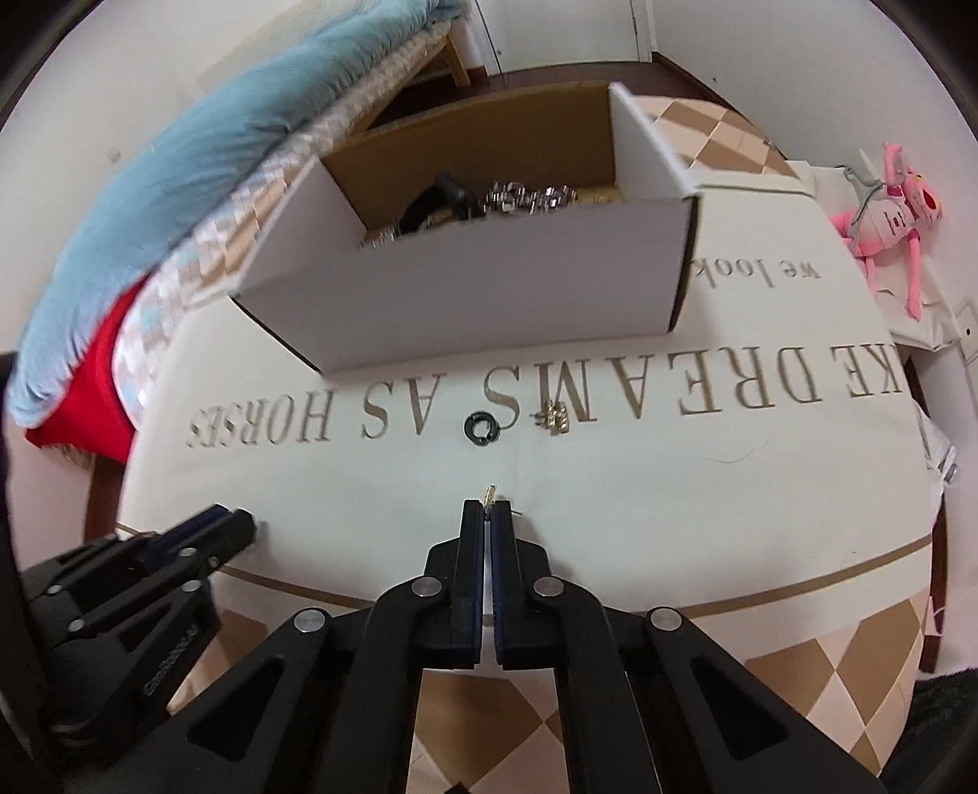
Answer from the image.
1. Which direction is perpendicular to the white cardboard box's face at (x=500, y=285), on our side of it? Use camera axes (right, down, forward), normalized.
(-0.02, 0.91, -0.42)
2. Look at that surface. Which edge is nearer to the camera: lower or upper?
Upper
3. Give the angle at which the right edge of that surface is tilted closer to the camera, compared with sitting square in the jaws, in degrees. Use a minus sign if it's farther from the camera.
1
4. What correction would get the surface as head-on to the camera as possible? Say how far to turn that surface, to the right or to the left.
Turn it right by 1°
